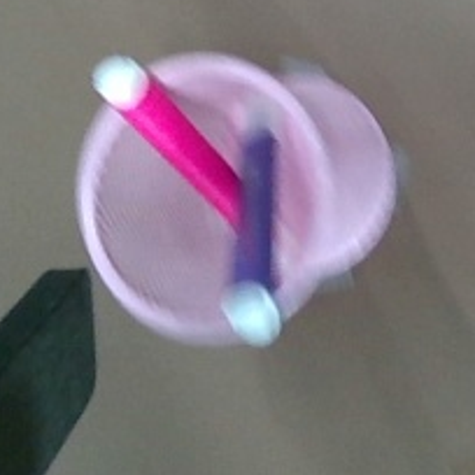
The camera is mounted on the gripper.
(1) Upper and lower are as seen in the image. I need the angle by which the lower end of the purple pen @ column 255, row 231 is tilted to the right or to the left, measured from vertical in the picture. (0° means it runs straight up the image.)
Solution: left by 3°
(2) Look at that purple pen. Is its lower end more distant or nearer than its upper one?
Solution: nearer
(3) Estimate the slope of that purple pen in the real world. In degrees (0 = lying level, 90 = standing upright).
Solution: 38°
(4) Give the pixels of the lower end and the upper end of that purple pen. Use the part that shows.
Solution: column 250, row 346 and column 261, row 124
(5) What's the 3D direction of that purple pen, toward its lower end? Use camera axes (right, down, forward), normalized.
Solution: [-0.03, 0.83, -0.55]
